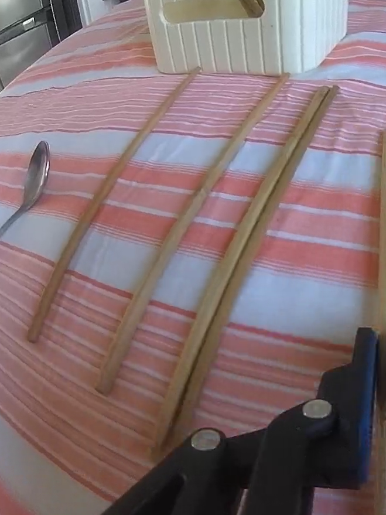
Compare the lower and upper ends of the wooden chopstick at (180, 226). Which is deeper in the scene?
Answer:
upper
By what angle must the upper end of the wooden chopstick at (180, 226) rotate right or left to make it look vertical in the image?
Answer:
turn it 30 degrees left
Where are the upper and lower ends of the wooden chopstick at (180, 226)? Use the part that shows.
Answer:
(288, 75) and (102, 393)
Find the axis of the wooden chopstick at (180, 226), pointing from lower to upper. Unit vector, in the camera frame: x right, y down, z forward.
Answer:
(0.44, -0.80, 0.42)
